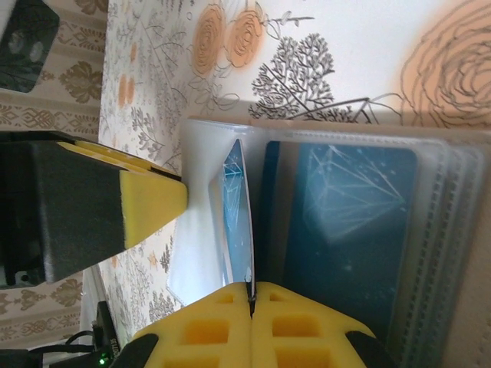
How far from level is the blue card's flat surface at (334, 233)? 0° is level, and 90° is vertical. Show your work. Normal (right, down, forward): [-0.80, 0.03, -0.59]
Up: [-0.82, -0.02, -0.57]
Result: 3 degrees
